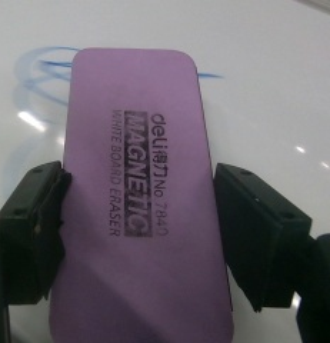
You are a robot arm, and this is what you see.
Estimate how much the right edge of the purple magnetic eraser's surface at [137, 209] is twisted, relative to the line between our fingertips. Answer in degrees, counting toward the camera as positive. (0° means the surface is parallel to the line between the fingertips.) 0
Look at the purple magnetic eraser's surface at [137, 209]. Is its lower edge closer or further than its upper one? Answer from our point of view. Closer.
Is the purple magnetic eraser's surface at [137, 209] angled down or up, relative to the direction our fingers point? Up.
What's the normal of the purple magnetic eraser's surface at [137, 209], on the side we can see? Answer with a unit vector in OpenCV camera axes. (0.18, -0.39, -0.90)
